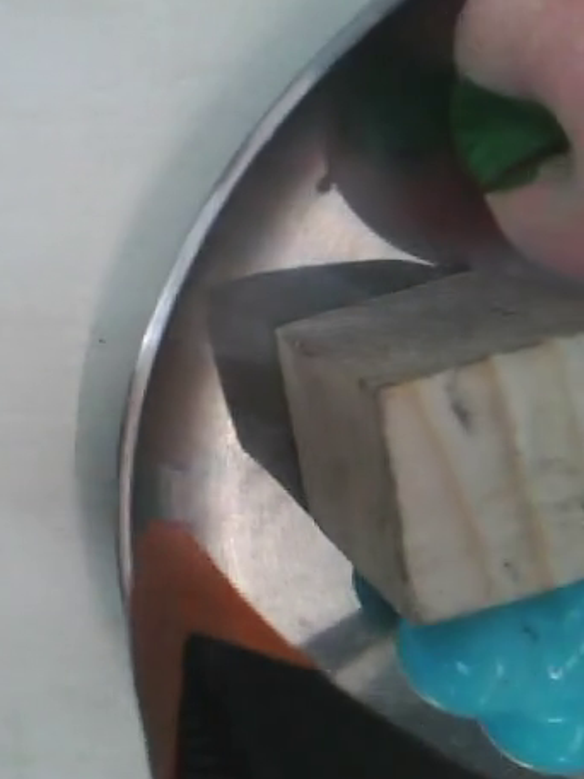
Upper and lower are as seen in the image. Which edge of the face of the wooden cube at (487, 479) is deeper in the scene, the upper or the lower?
The lower edge
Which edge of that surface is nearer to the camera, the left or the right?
The left edge
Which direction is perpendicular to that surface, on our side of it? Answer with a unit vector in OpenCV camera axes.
(0.36, 0.27, -0.89)
